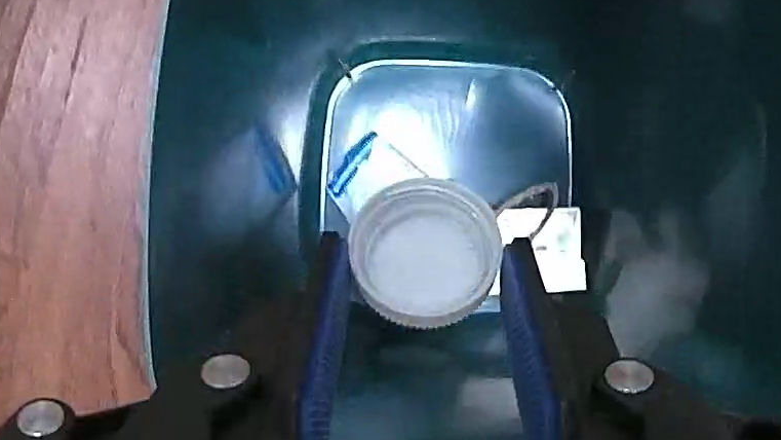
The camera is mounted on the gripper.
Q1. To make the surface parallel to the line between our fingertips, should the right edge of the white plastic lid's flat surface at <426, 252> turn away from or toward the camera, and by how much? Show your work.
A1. Normal (right, down, forward): [-0.04, -0.24, -0.97]
Line between the fingertips: [1.00, 0.01, -0.04]
Result: 0 degrees.

